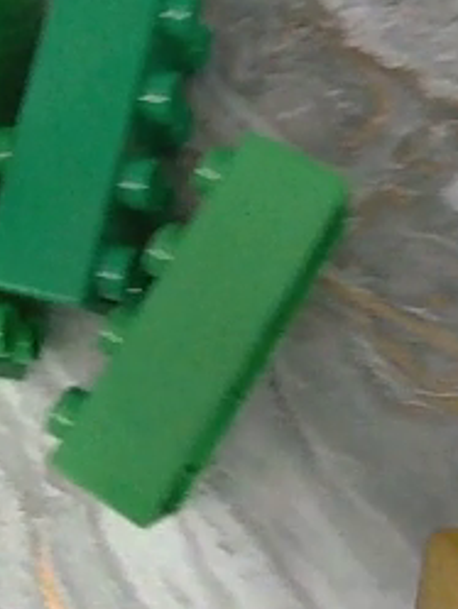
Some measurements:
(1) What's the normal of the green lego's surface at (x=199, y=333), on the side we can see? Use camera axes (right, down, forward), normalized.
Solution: [-0.07, -0.08, -0.99]
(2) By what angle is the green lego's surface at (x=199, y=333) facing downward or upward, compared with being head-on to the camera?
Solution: up by 3°
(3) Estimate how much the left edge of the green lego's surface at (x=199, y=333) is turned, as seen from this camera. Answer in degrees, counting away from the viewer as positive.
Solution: 6
